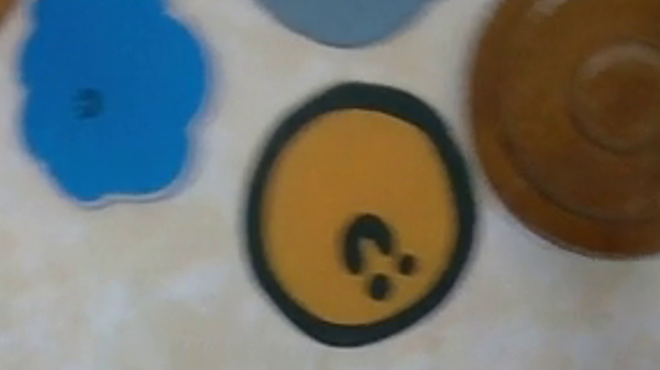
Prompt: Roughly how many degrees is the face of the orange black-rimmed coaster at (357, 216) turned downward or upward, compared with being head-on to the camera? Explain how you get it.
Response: Normal (right, down, forward): x=-0.15, y=-0.24, z=-0.96
Result: upward by 12 degrees

